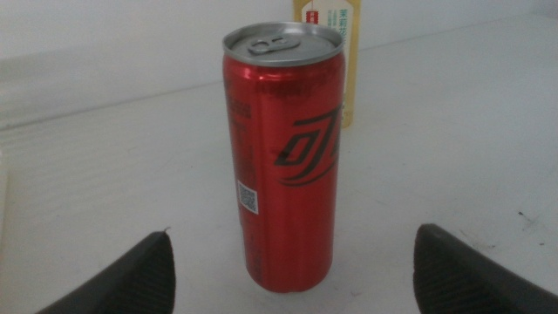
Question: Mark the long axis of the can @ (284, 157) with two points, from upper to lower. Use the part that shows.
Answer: (279, 22) and (288, 291)

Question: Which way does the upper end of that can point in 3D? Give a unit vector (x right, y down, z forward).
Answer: x=-0.03, y=-0.82, z=-0.57

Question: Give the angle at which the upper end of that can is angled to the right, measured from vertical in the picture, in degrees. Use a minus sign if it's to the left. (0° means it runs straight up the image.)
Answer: -2

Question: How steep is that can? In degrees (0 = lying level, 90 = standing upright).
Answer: 88°.

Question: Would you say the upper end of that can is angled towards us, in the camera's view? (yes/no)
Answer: Yes.

